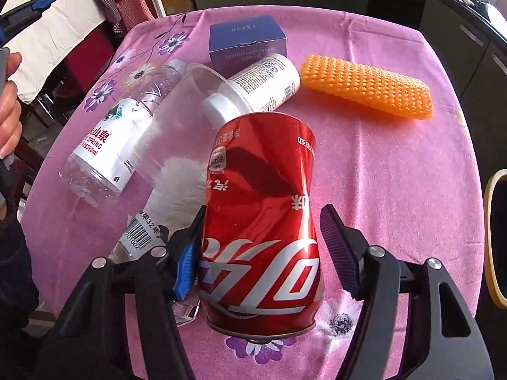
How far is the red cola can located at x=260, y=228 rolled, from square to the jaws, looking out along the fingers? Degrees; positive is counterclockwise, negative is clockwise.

0

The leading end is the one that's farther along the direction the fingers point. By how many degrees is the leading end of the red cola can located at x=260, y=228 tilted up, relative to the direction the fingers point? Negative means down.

47

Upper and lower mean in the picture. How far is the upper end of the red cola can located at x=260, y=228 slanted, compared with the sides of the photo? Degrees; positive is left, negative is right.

0

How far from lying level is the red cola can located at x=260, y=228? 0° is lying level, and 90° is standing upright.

2 deg

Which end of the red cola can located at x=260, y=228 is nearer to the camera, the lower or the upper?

lower

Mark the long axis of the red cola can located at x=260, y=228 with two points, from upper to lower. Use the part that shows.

x=260, y=112 and x=261, y=342

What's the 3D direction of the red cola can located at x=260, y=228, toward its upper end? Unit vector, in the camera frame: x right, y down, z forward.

(0.01, -0.94, 0.34)

